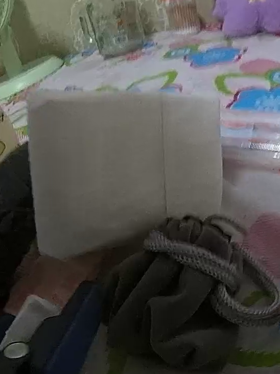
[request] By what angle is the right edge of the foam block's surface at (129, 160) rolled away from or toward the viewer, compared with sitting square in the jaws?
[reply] 35 degrees away
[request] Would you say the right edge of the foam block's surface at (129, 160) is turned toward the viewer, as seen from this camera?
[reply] no
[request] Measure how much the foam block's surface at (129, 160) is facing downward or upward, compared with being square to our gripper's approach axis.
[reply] 1 degree down
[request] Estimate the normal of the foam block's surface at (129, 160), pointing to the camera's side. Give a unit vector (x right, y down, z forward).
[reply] [0.42, 0.18, -0.89]
